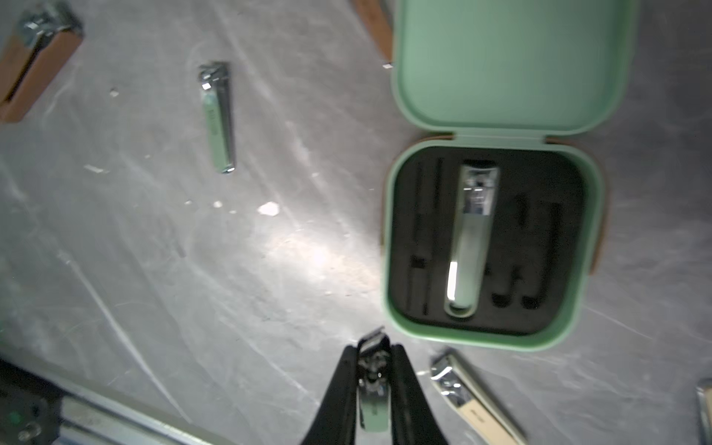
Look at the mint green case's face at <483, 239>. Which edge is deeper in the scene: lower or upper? Lower
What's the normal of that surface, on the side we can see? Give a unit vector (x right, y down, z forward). x=-0.13, y=0.23, z=-0.96
